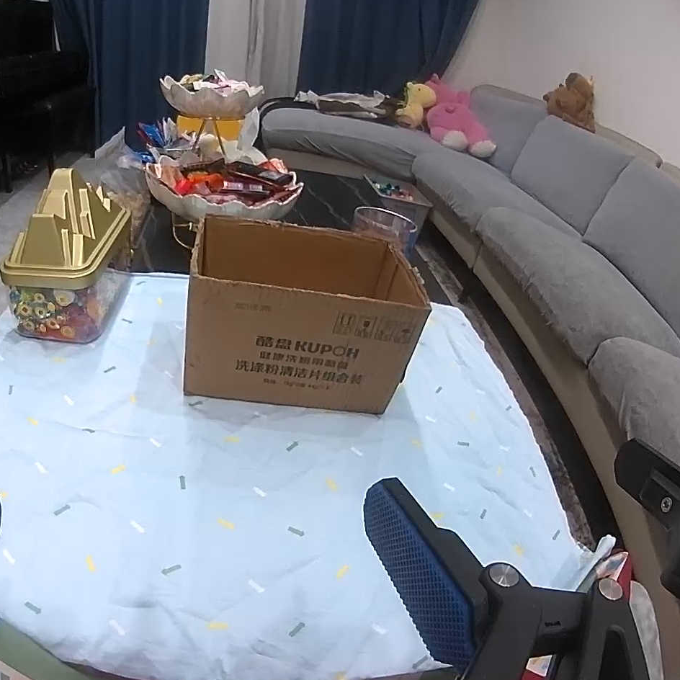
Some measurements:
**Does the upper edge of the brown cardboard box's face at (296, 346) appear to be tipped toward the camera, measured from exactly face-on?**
Yes.

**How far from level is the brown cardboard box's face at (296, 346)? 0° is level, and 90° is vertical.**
89°.

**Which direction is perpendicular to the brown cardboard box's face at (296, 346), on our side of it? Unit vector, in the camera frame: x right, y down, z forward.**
x=0.14, y=0.63, z=-0.77

